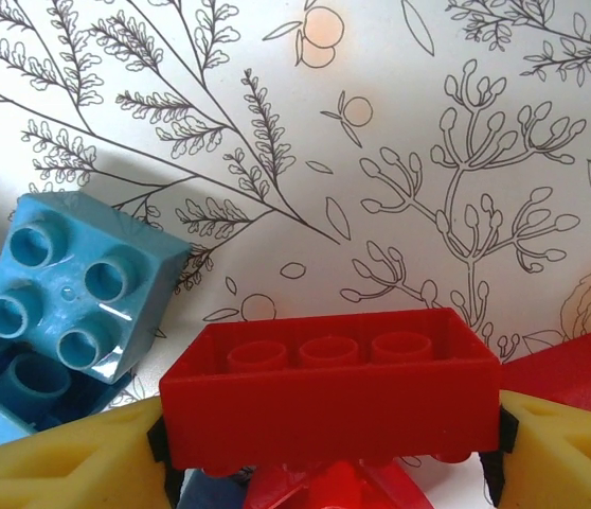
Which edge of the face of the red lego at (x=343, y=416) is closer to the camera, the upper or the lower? Upper.
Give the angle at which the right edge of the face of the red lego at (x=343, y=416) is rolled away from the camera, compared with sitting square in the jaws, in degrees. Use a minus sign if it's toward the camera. 0
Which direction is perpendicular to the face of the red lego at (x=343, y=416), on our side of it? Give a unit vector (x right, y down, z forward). x=-0.07, y=0.19, z=-0.98
